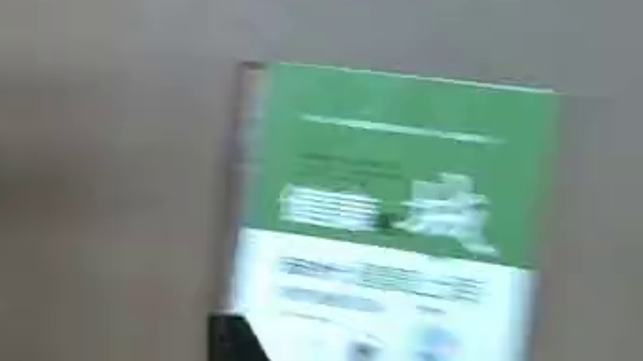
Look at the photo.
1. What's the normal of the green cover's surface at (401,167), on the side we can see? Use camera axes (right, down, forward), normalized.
(0.17, 0.20, -0.97)
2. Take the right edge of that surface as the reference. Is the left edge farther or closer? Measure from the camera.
closer
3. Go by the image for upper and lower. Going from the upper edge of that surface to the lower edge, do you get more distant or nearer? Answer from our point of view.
more distant
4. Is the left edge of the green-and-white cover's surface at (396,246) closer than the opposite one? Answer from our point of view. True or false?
true
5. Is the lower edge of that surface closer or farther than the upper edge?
farther
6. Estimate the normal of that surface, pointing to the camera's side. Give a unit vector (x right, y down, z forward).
(0.17, 0.19, -0.97)
